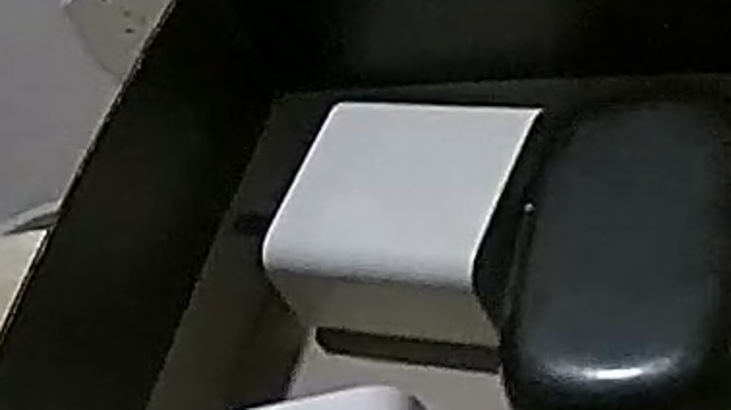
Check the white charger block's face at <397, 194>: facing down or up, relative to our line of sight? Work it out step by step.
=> Normal (right, down, forward): (-0.39, -0.62, -0.68)
Result: up
